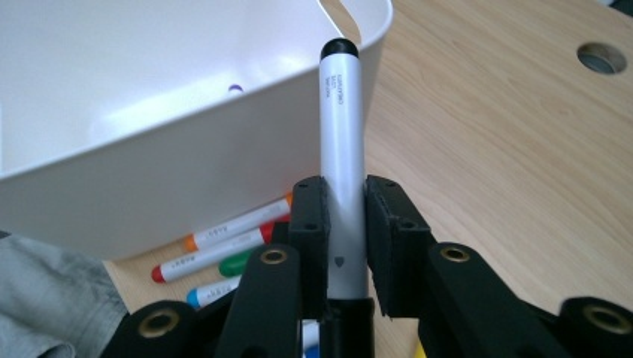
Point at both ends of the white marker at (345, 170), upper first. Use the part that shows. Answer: (340, 39) and (349, 299)
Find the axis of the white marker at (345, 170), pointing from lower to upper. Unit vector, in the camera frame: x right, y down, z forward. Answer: (-0.01, -0.97, 0.24)
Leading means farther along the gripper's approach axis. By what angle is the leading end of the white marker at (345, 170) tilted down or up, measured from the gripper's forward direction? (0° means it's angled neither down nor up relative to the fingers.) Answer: Up by 58°
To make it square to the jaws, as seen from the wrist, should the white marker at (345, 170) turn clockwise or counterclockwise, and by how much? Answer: Turn it clockwise by 1°
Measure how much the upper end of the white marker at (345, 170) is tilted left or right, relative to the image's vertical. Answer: Left by 2°
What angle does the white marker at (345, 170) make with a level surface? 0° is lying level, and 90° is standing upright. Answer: 12°
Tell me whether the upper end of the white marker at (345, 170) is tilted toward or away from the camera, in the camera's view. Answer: Away
